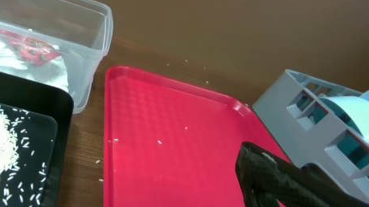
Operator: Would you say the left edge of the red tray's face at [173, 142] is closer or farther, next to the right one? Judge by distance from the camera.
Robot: Closer
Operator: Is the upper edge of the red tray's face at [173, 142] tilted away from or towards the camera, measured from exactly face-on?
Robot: Away from the camera
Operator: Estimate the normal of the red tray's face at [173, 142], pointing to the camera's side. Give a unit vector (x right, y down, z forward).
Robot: (0.46, -0.74, -0.49)
